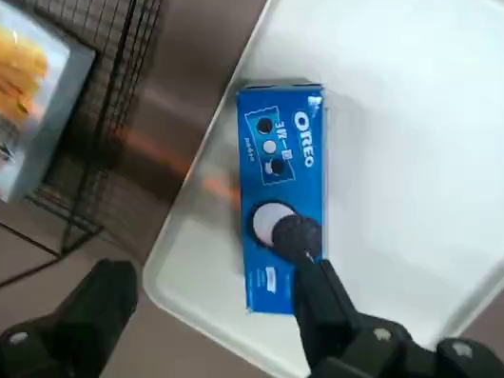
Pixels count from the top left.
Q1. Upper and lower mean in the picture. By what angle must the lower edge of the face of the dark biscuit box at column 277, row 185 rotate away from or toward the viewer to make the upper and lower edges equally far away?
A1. turn it toward the viewer by 19°

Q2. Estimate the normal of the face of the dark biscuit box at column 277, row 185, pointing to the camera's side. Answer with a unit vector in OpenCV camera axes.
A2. [-0.19, 0.33, -0.92]

